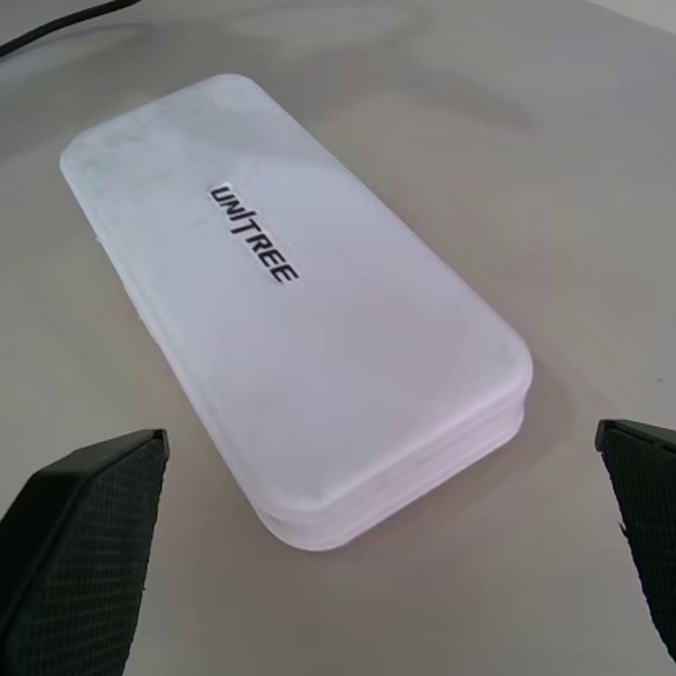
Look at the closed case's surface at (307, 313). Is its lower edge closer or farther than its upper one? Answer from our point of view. Closer
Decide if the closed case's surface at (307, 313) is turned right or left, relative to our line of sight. Left
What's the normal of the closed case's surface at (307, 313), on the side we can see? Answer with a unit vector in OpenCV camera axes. (-0.12, -0.65, -0.75)
